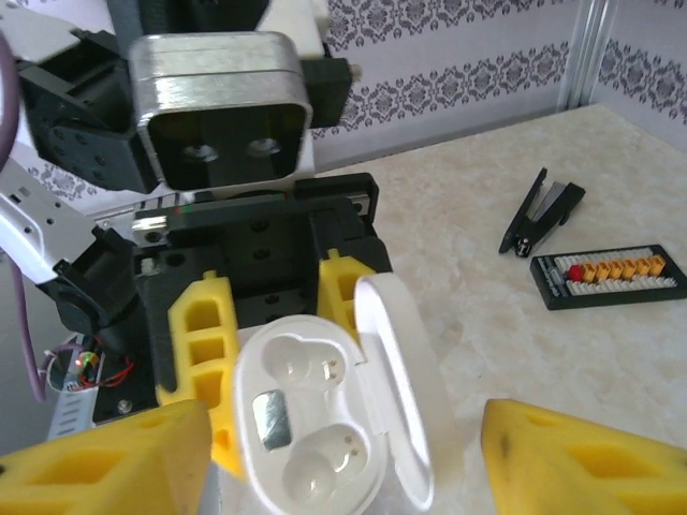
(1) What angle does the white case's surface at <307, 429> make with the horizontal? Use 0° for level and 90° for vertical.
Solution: 22 degrees
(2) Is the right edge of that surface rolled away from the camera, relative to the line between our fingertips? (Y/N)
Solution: Y
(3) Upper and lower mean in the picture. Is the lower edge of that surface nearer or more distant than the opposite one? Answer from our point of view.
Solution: Nearer
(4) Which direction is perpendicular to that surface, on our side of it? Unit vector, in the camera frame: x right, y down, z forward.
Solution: [0.14, -0.50, -0.85]
